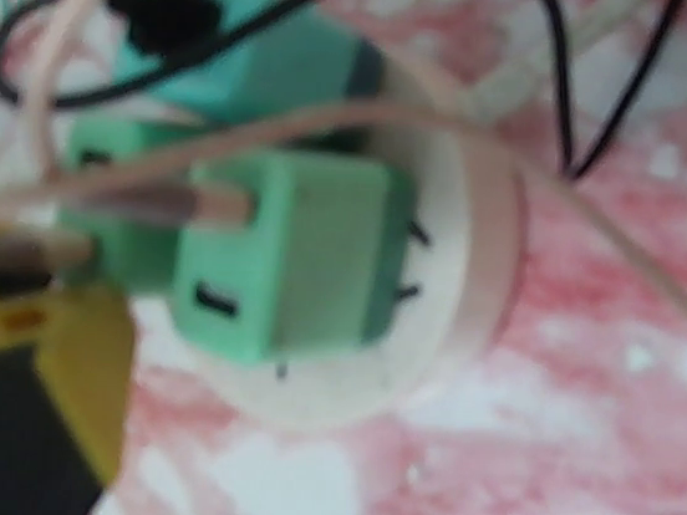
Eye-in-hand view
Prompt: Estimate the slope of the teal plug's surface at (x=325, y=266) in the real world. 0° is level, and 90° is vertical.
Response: 87°

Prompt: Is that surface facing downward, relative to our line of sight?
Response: Yes

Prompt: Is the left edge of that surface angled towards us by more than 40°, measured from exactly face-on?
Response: Yes

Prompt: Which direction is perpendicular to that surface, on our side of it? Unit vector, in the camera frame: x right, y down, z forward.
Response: x=0.76, y=0.25, z=-0.61

